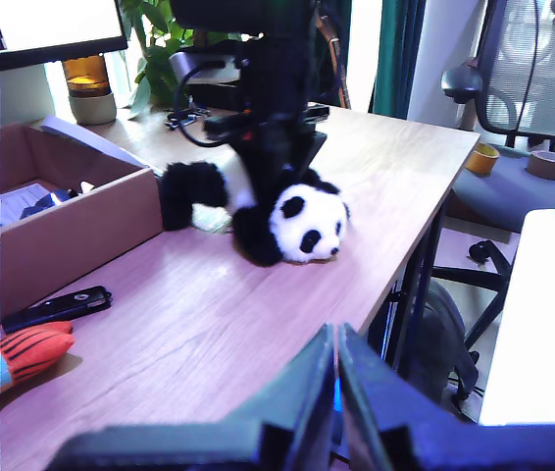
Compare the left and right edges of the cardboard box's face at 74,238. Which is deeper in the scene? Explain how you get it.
Normal (right, down, forward): [0.81, 0.36, -0.47]
Result: Right
